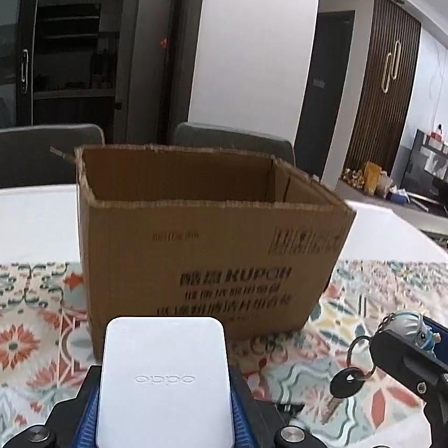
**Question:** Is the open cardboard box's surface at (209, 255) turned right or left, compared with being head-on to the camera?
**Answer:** Right.

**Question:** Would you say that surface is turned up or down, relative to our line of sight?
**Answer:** Down.

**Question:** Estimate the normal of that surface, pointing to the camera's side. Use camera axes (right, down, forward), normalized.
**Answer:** x=0.39, y=0.49, z=-0.78

